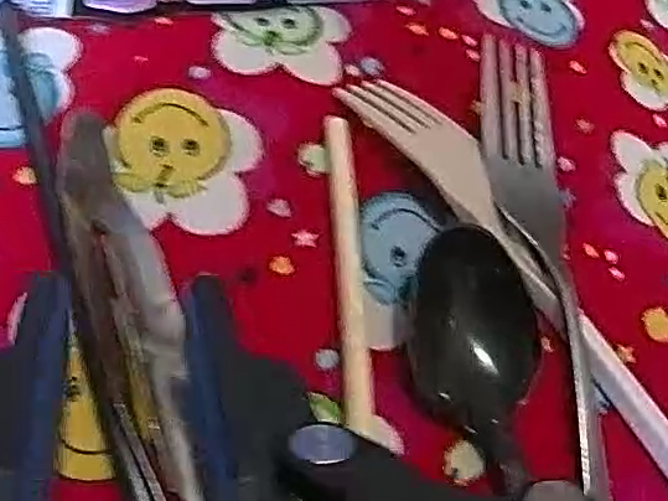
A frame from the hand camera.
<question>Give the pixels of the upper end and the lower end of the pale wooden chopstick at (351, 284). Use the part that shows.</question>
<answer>(334, 115) and (361, 452)</answer>
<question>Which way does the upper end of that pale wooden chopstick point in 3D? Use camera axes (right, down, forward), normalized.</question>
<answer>[-0.07, -0.86, 0.50]</answer>
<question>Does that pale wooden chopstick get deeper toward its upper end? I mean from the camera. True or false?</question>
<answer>True.</answer>
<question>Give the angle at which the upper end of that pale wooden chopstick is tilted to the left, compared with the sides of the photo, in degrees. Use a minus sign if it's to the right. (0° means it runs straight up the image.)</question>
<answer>5</answer>
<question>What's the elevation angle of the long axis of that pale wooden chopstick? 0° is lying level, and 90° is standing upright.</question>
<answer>0°.</answer>
